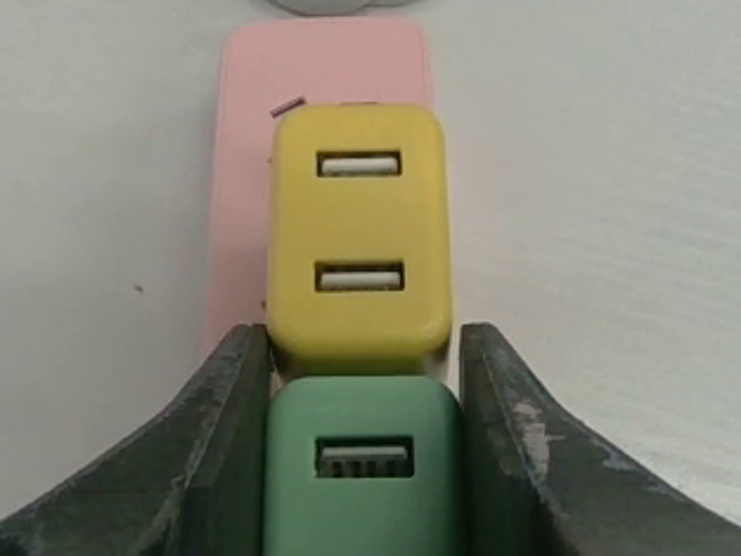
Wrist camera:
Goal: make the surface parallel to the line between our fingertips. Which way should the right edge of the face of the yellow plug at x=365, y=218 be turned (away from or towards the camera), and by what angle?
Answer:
turn it away from the camera by 1°
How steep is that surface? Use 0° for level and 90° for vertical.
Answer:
1°
